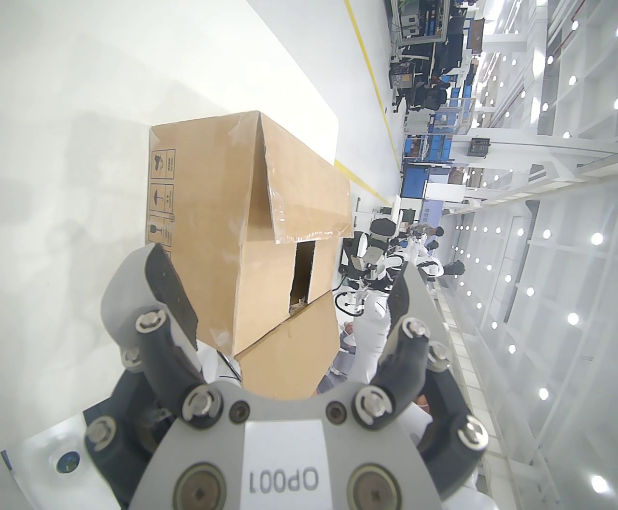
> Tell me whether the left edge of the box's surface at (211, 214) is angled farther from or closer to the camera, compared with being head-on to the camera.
farther
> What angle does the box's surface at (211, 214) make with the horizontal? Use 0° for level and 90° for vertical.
90 degrees
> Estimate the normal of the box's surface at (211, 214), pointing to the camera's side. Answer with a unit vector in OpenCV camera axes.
x=-0.41, y=0.08, z=-0.91
